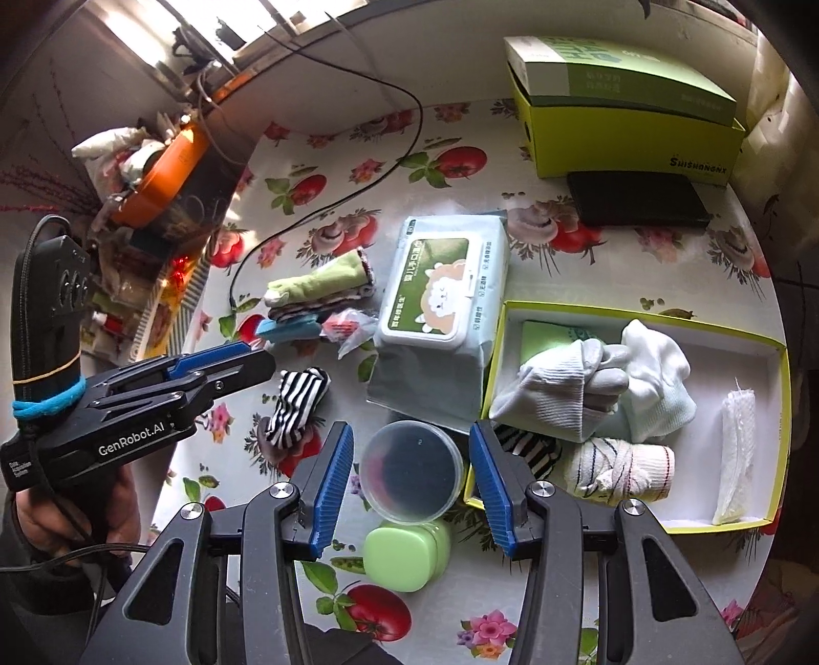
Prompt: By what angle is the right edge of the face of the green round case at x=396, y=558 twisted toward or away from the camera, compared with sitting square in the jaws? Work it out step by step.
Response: Normal (right, down, forward): x=-0.34, y=-0.36, z=-0.87
Line between the fingertips: x=1.00, y=0.00, z=0.00
Result: Toward by 20 degrees.

